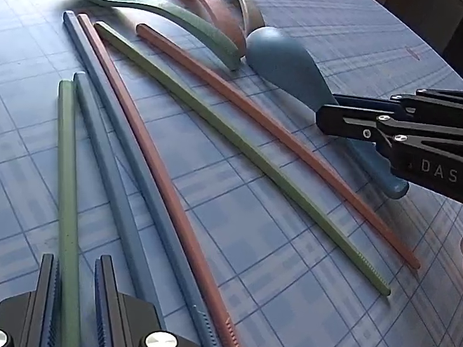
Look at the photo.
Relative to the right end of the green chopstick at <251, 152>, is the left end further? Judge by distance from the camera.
Yes
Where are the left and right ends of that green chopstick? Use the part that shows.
<94, 25> and <389, 294>
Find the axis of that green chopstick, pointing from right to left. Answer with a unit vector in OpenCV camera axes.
[-0.73, -0.66, 0.18]
